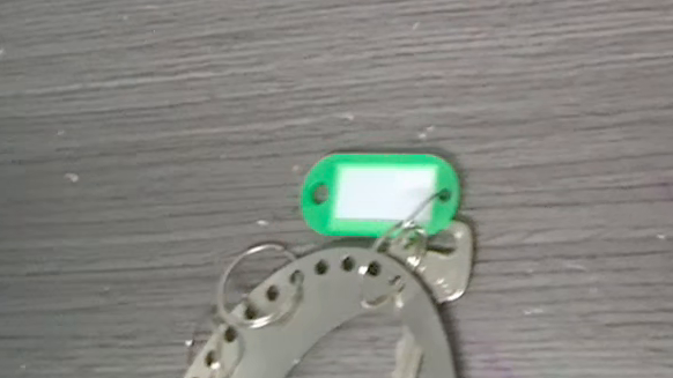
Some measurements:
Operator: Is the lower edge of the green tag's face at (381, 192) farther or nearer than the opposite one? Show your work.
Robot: Normal (right, down, forward): [-0.51, -0.14, -0.85]
Result: Nearer
